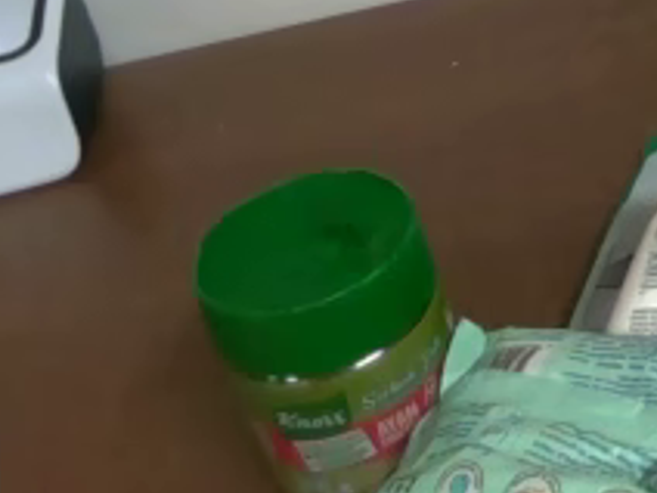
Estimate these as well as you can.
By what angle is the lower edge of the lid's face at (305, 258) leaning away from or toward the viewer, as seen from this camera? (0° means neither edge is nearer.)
52 degrees toward
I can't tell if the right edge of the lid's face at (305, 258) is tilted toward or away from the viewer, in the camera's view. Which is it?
toward
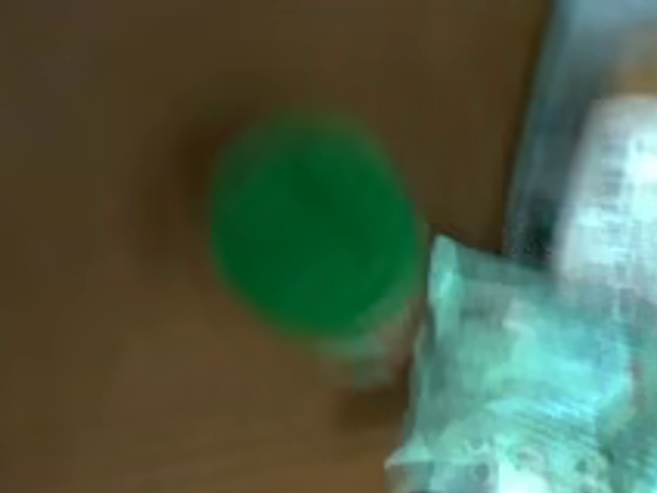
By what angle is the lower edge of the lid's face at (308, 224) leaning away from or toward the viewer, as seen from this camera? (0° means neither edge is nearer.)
17 degrees toward
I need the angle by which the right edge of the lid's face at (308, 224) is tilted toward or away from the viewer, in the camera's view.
17 degrees toward
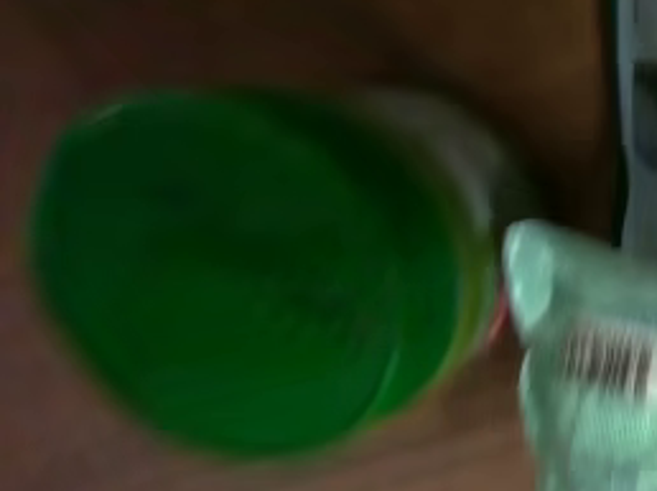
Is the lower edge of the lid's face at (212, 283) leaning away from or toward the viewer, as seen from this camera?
away
